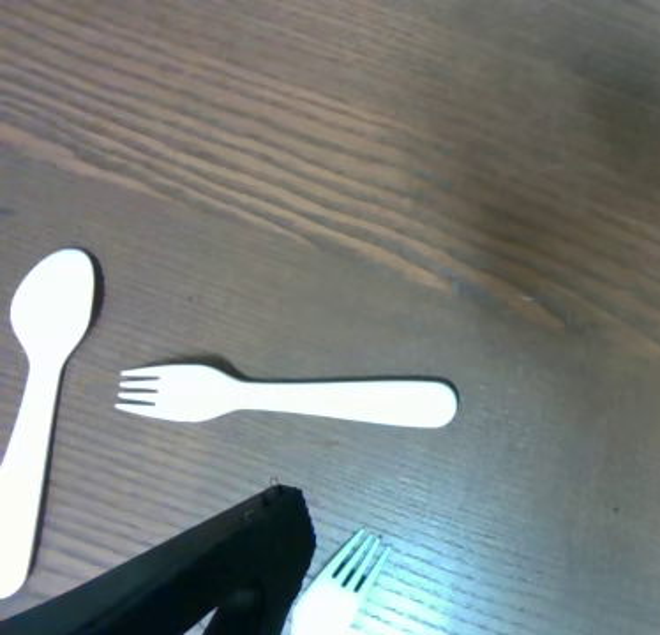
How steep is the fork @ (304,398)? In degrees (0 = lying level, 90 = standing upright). 0°.
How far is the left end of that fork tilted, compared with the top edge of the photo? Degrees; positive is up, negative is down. 2
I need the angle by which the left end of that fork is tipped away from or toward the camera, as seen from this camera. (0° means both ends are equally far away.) 18° away from the camera.
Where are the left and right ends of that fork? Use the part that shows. (117,391) and (456,404)
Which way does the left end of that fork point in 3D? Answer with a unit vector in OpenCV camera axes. x=-0.96, y=-0.05, z=0.27
